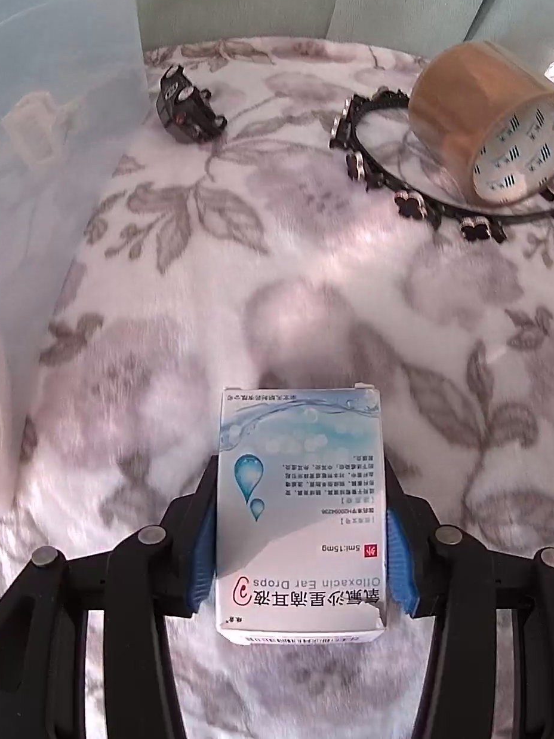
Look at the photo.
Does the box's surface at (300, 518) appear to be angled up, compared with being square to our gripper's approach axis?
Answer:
Yes.
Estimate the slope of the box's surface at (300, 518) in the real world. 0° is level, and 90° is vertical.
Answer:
8 degrees.
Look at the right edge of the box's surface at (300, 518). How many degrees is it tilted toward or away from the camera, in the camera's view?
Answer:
1 degree toward the camera.
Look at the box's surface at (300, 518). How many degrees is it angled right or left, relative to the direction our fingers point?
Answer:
4 degrees left.
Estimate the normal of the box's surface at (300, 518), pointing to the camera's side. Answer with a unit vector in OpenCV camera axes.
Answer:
(-0.08, -0.42, -0.90)
